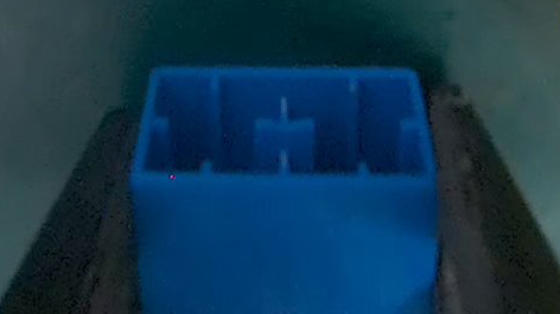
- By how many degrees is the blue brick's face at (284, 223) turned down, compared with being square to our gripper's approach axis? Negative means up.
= -19
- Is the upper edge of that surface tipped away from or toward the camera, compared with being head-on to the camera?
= Toward
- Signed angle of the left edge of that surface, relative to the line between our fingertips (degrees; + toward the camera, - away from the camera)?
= 0
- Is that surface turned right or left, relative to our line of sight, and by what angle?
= Right by 1°
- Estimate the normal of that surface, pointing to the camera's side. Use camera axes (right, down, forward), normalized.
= [0.01, 0.62, -0.78]
